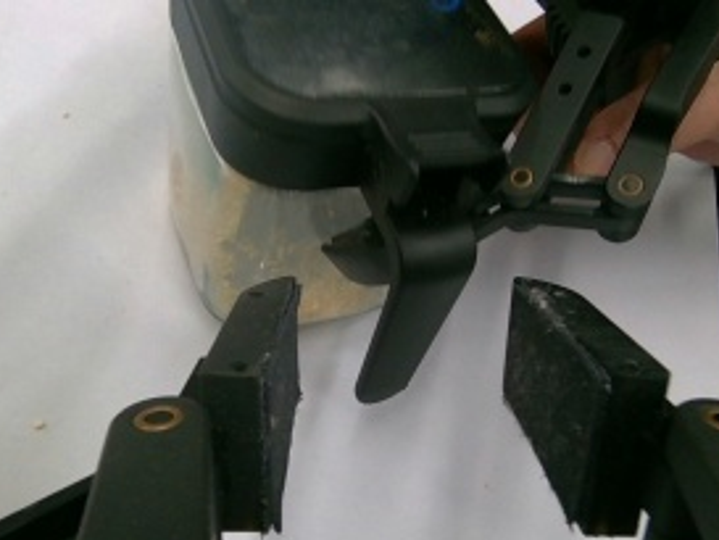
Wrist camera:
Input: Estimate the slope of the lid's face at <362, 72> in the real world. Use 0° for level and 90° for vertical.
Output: 3 degrees
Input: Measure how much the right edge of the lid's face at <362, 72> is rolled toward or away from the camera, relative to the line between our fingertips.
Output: Away by 18 degrees
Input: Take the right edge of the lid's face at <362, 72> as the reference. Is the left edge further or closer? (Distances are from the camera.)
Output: Closer
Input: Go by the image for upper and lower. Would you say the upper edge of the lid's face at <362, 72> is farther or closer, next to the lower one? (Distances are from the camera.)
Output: Farther
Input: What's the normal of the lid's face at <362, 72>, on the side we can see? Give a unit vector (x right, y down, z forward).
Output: x=0.34, y=-0.48, z=-0.81
